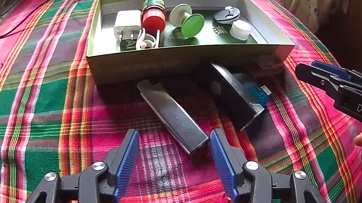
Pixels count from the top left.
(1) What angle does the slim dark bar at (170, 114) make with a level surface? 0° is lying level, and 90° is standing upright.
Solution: 1 degree
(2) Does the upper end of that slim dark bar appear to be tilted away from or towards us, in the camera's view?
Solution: Away
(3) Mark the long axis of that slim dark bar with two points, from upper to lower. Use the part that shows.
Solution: (142, 80) and (199, 148)
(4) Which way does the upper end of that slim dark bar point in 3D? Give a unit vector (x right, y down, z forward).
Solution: [-0.62, -0.68, 0.38]
